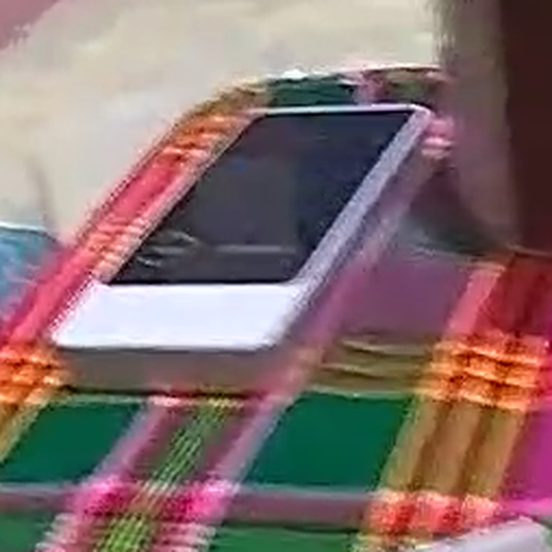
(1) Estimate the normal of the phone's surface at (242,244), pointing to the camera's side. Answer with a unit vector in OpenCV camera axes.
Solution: x=-0.19, y=-0.86, z=-0.47
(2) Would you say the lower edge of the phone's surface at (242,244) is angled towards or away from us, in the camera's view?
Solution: towards us
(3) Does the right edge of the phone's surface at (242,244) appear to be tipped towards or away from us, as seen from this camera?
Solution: towards us
